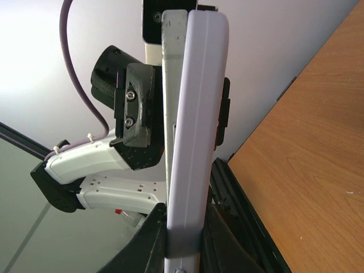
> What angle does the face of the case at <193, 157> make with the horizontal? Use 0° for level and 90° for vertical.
86 degrees.
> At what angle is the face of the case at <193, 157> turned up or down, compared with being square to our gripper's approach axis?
18 degrees up.
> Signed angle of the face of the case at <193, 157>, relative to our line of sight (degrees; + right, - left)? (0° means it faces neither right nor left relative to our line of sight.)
6
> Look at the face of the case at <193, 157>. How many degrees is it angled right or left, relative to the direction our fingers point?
5 degrees right.
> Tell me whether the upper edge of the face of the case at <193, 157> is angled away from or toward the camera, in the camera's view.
Toward the camera.
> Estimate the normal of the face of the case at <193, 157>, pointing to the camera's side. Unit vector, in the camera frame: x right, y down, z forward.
[0.06, 0.16, -0.98]
